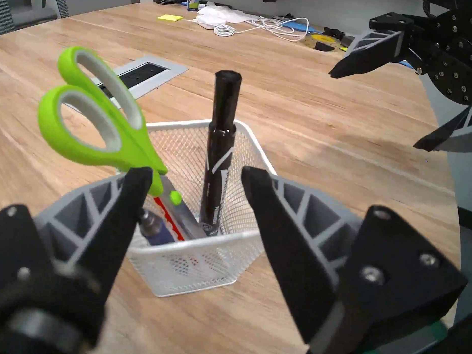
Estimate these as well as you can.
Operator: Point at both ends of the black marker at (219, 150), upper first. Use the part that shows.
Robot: (229, 70) and (207, 235)
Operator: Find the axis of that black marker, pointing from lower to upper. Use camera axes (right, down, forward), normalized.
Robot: [0.15, -0.70, -0.70]
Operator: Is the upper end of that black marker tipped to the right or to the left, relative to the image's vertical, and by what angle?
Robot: 7° to the right
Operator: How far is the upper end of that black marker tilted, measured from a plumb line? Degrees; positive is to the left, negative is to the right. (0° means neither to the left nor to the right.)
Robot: 1
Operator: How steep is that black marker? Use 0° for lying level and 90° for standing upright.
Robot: 87°
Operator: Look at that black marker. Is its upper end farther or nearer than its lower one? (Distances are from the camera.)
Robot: nearer
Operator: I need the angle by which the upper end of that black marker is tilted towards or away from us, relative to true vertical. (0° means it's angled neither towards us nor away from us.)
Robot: 3° away from us
